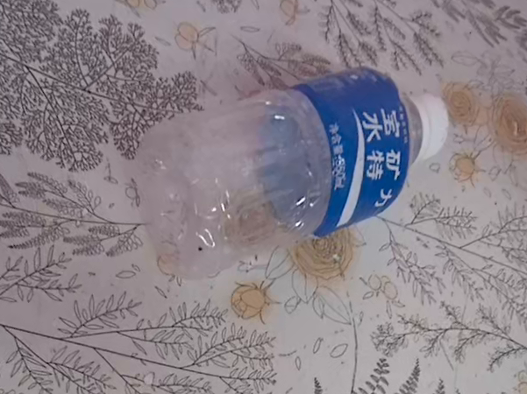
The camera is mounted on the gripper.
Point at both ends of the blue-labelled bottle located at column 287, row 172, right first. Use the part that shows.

column 444, row 97 and column 148, row 238

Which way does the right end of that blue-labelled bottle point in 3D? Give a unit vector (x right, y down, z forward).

x=0.81, y=-0.33, z=0.48

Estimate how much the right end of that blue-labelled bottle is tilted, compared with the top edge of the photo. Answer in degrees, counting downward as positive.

-26

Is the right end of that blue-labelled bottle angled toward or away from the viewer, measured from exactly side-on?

Away.

